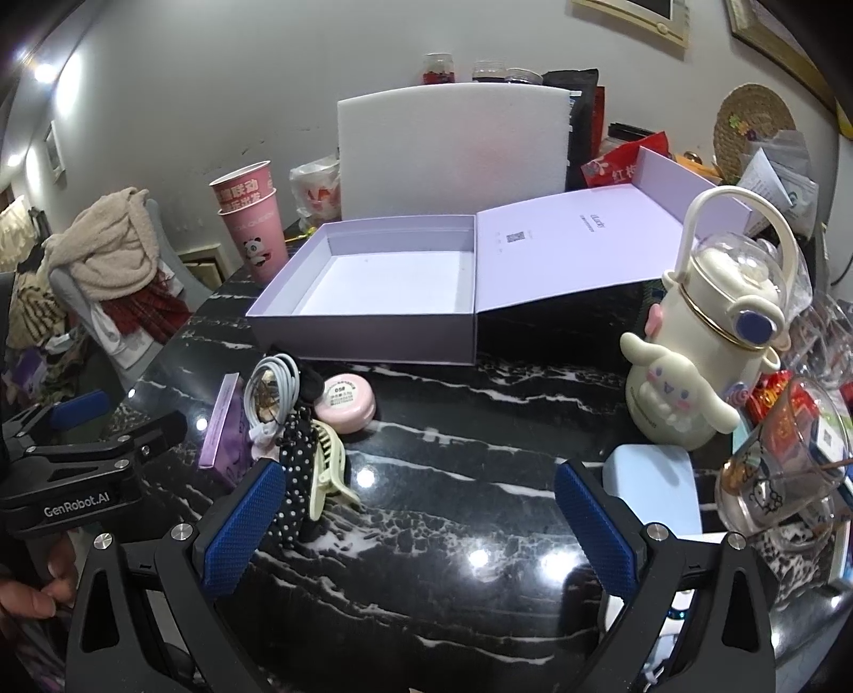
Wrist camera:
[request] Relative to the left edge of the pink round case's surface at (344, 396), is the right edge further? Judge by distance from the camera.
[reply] no
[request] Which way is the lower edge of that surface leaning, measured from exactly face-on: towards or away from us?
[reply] towards
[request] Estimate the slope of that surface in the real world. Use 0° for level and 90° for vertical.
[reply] 1°
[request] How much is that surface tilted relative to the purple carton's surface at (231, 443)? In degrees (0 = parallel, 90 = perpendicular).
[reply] 88°
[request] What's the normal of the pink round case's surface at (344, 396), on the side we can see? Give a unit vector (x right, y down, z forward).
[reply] (-0.09, -0.71, -0.69)
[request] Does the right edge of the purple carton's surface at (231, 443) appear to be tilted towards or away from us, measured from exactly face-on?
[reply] away
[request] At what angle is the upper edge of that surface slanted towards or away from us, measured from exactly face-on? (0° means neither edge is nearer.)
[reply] away by 6°
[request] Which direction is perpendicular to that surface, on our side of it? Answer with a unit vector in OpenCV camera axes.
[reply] (0.99, -0.12, 0.05)
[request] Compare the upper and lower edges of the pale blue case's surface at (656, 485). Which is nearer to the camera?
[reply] lower
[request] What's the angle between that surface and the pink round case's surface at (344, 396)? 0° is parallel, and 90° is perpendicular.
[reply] 2°
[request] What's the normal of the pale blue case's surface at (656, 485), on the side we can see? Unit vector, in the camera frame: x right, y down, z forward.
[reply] (-0.09, -0.74, -0.67)
